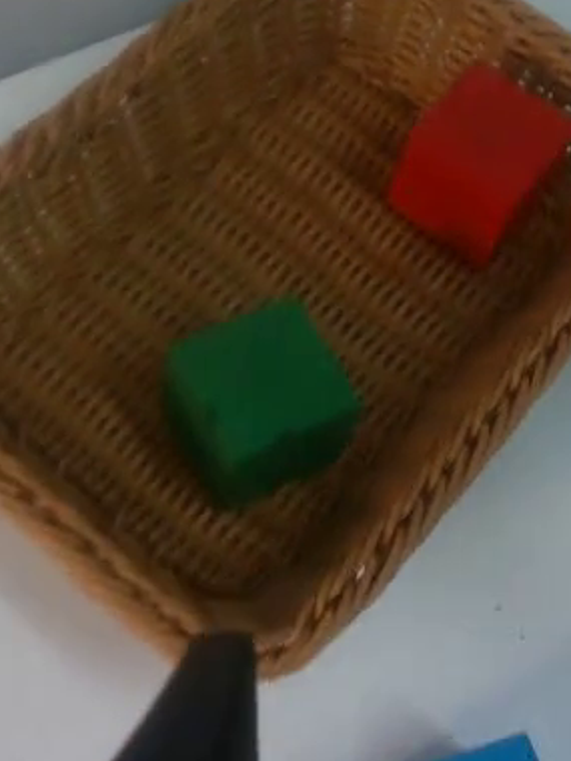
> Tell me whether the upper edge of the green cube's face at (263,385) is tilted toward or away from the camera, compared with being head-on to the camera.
away from the camera
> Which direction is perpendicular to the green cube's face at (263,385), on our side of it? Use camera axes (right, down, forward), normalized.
[0.13, -0.46, -0.88]
